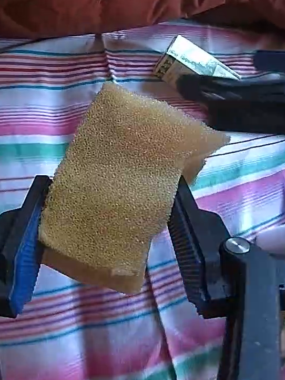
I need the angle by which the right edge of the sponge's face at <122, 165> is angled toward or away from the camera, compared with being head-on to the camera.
7 degrees away
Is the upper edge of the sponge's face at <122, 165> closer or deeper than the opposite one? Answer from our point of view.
Deeper
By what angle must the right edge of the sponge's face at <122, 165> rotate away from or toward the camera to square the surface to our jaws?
Turn it 3 degrees toward the camera
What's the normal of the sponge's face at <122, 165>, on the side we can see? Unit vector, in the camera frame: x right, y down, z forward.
[0.16, -0.36, -0.92]
